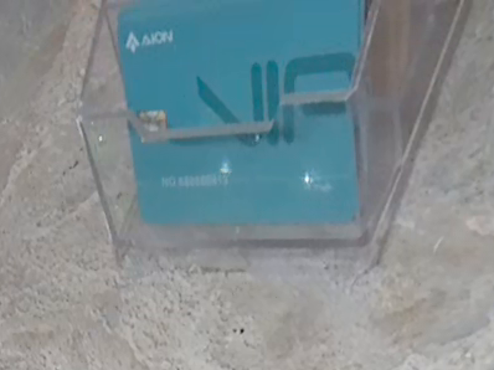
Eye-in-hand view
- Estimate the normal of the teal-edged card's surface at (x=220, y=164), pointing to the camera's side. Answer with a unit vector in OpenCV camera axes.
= [-0.48, 0.22, -0.85]
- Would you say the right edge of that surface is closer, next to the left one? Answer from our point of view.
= Yes
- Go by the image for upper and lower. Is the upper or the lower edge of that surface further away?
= Lower
